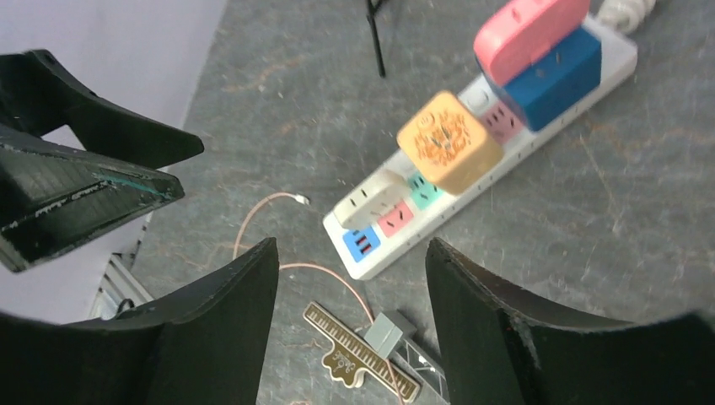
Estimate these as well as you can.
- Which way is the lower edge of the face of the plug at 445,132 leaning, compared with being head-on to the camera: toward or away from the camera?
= toward
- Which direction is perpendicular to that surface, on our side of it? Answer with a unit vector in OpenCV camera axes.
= [-0.53, -0.14, -0.84]
